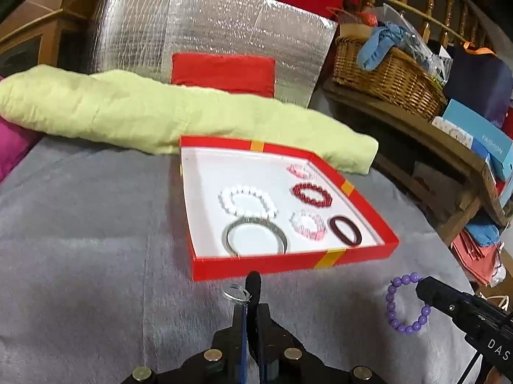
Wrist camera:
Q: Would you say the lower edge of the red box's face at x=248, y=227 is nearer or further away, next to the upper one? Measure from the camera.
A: Nearer.
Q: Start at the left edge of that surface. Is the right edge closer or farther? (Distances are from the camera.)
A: Farther.
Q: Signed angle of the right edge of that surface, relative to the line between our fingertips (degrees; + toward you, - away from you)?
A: -11
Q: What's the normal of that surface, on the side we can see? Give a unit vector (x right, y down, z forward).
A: (0.23, -0.83, -0.51)
